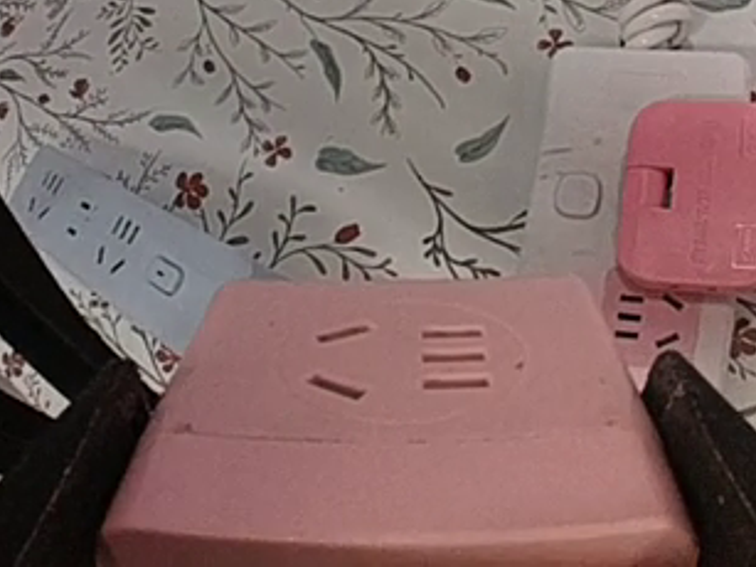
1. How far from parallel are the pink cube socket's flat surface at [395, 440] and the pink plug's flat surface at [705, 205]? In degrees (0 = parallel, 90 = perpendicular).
53°.
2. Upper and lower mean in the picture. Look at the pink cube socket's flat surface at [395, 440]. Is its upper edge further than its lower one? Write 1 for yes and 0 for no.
1
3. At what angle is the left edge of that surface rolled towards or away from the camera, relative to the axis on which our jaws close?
0°.
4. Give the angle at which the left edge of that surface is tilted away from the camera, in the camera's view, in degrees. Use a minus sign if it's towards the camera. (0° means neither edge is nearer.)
2
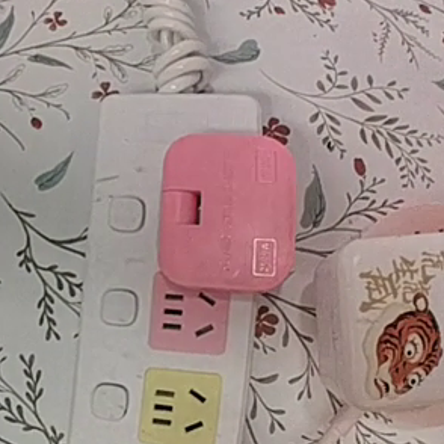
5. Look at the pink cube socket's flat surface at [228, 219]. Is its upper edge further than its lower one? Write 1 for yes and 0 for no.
1
